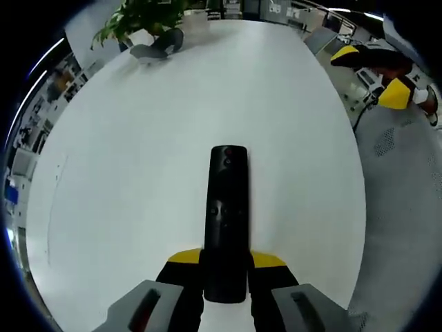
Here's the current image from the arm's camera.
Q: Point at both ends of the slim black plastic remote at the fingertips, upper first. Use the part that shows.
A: (229, 145) and (223, 302)
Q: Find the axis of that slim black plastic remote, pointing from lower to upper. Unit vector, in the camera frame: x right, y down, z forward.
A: [0.06, -0.89, 0.45]
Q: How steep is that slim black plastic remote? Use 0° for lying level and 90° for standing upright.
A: 1 degree
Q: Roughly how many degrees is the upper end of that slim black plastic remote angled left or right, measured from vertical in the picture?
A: Right by 2 degrees
